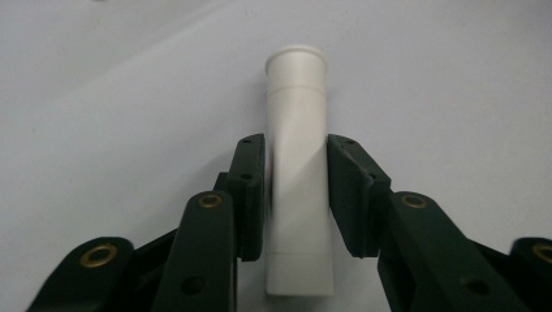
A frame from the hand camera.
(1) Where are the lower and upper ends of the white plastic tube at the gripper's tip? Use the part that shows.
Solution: <300, 296> and <294, 46>
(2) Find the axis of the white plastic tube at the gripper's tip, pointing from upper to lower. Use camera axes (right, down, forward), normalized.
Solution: (0.00, 0.96, -0.27)
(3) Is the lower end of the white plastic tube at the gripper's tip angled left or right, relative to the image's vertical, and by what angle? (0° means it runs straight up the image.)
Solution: 1 degree right
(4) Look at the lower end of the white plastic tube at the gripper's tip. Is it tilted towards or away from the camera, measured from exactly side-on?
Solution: towards
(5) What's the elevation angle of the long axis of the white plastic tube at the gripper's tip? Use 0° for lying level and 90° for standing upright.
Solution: 6 degrees
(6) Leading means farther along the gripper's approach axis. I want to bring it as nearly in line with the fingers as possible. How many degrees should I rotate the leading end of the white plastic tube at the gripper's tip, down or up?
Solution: turn it 57 degrees down
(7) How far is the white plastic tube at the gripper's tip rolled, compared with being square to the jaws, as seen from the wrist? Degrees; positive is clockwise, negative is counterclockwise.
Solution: 0
